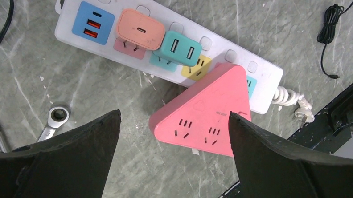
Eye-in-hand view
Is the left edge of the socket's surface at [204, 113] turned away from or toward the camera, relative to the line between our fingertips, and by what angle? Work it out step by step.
Normal (right, down, forward): x=0.31, y=0.26, z=-0.91
Line between the fingertips: x=1.00, y=0.01, z=-0.03
Result: toward by 20°
